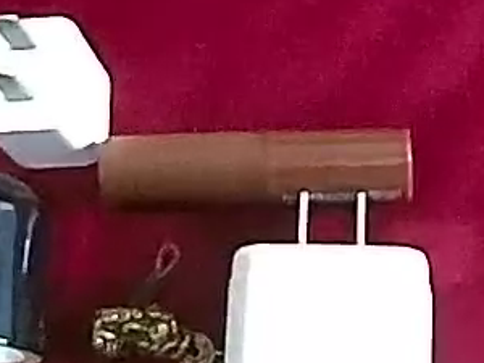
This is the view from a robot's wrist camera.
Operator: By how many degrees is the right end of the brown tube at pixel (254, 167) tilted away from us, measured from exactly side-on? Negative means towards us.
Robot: -8
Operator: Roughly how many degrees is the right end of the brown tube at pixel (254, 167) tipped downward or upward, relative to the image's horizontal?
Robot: Upward by 3 deg
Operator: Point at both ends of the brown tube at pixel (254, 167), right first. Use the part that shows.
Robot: (411, 158) and (97, 173)
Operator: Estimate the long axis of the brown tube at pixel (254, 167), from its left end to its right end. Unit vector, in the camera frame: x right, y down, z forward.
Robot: x=0.99, y=-0.05, z=-0.15
